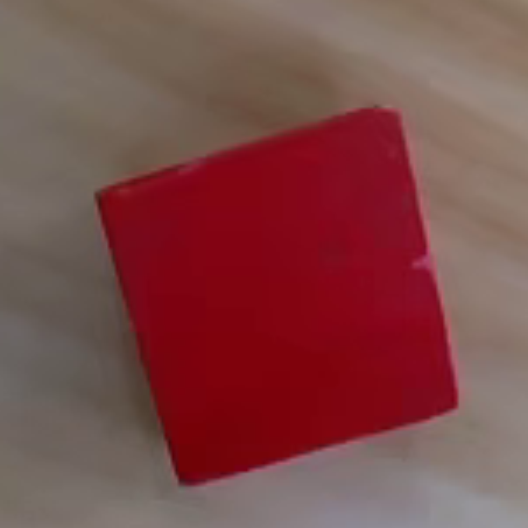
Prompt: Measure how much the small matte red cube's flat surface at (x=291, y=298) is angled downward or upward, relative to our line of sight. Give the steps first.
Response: Normal (right, down, forward): (0.07, 0.02, -1.00)
Result: downward by 2 deg

